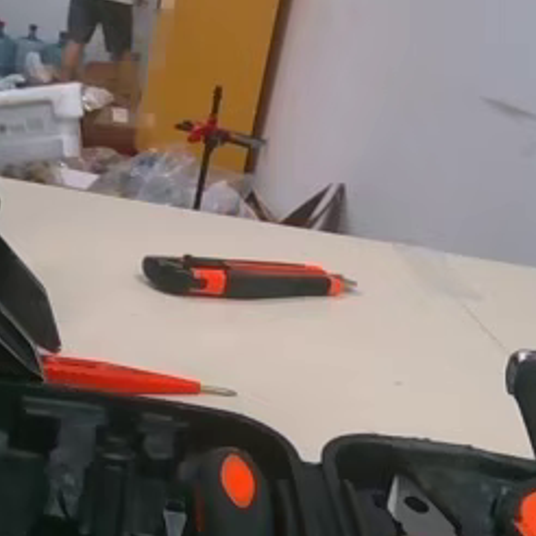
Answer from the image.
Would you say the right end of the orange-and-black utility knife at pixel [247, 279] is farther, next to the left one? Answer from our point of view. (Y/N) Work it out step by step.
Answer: Ends: right [354, 283]; left [142, 275]
Axis, left to right (right, down, forward): [0.84, 0.04, 0.55]
Result: Y
